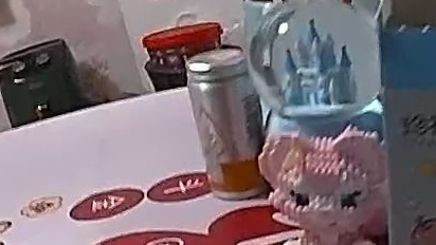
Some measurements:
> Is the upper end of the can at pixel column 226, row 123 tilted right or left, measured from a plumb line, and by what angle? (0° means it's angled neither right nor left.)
right by 2 deg
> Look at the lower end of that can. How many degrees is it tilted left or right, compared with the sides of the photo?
right by 10 deg
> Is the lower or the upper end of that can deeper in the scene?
lower
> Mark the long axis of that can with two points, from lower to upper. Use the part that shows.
column 238, row 198 and column 213, row 47
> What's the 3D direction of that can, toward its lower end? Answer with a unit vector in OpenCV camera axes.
[0.15, 0.95, 0.28]
